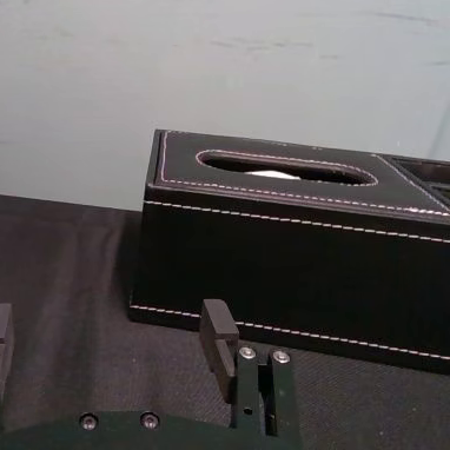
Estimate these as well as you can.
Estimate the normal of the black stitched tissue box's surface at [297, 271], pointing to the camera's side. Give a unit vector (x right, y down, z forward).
[0.10, 0.48, -0.87]
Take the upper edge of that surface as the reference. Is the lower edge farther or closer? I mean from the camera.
farther
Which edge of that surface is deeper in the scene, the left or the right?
right
